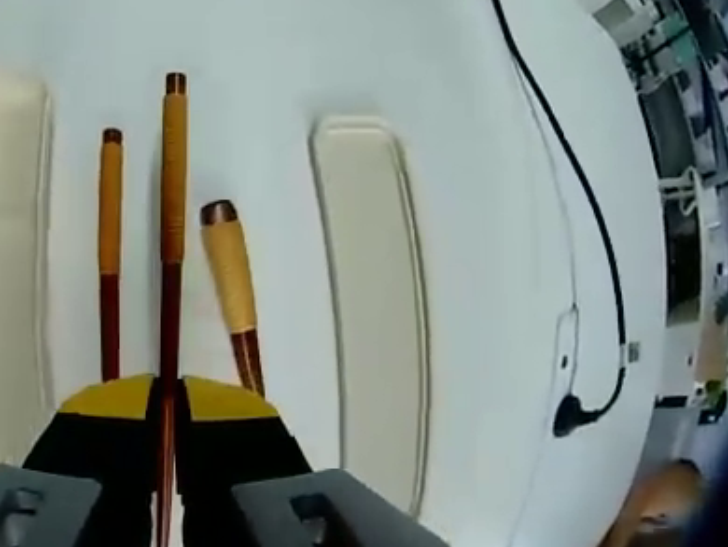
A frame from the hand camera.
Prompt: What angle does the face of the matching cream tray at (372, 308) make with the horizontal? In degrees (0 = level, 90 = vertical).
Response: 1°.

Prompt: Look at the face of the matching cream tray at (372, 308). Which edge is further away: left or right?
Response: Right.

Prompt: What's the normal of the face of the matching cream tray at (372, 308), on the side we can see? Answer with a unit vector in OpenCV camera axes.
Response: x=0.56, y=-0.04, z=-0.83

